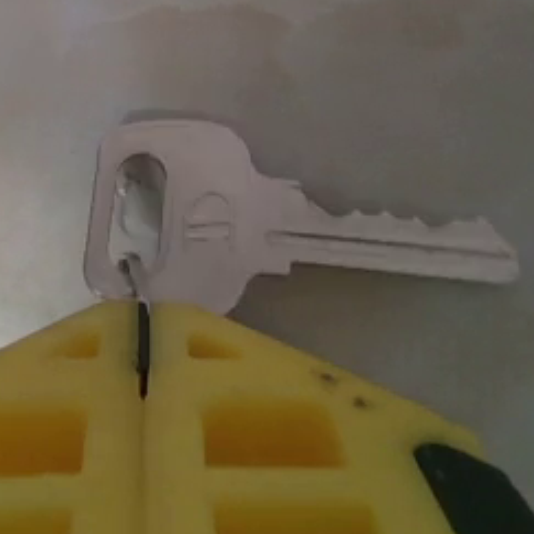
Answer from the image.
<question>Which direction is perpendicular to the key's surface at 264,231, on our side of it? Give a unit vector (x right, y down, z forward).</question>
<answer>[0.09, 0.16, -0.98]</answer>
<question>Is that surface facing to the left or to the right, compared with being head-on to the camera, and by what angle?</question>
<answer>Right by 5 deg.</answer>
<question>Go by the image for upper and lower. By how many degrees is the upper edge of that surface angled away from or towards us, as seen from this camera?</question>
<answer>Towards by 7 deg.</answer>
